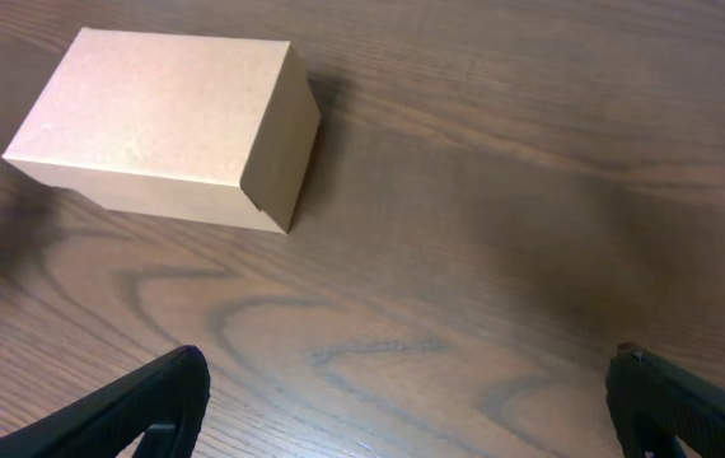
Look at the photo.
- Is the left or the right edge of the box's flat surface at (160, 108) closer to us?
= Right
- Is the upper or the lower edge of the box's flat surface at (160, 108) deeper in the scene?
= Upper
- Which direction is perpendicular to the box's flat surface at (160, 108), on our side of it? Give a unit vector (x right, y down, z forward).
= x=-0.17, y=-0.37, z=-0.91
